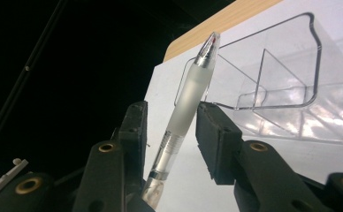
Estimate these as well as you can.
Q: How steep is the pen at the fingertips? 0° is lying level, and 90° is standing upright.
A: 15°.
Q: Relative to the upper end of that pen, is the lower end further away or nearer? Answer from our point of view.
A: Further away.
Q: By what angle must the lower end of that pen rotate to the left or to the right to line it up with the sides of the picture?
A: Turn it right by 22°.
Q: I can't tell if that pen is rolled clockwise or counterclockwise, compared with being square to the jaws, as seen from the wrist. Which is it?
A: CW.
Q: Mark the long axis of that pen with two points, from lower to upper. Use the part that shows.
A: (146, 205) and (217, 32)
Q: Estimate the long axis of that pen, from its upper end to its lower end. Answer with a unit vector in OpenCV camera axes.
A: x=-0.32, y=0.87, z=0.38
